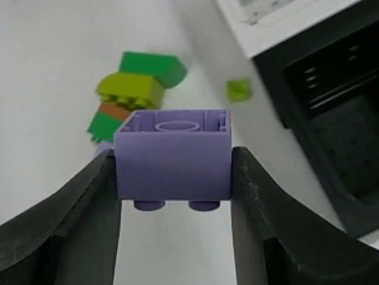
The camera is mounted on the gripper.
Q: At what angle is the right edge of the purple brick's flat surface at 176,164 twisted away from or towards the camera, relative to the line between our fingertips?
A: towards the camera by 3 degrees
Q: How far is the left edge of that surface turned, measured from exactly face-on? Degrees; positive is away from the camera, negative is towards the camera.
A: 5
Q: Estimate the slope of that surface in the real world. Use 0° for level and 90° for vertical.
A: 29 degrees
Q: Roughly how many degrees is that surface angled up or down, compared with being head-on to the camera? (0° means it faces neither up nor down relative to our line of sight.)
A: down by 14 degrees
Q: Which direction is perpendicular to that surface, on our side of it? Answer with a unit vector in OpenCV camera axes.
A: x=-0.06, y=0.19, z=-0.98
